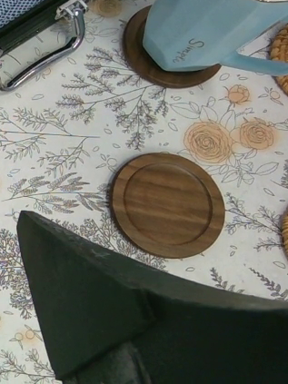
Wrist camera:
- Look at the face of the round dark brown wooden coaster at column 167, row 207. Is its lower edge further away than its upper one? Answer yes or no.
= no
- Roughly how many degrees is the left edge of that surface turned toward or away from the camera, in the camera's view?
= 27° toward the camera
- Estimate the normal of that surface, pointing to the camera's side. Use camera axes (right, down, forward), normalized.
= x=0.41, y=-0.21, z=-0.89
